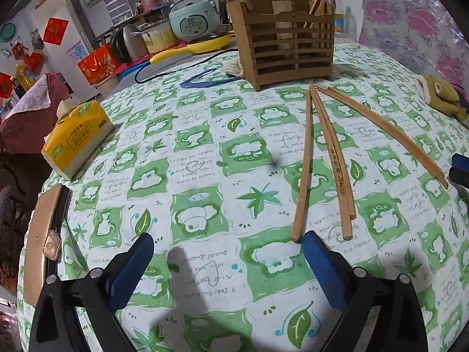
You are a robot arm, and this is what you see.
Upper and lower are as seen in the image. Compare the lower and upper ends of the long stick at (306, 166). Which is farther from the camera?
upper
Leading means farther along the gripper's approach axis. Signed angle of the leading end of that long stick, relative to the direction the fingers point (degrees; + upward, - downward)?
42
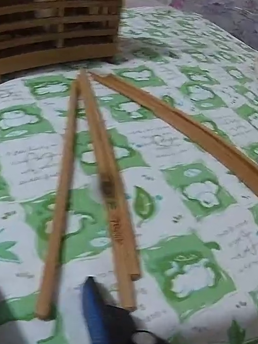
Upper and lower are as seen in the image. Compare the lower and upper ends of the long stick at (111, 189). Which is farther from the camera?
upper
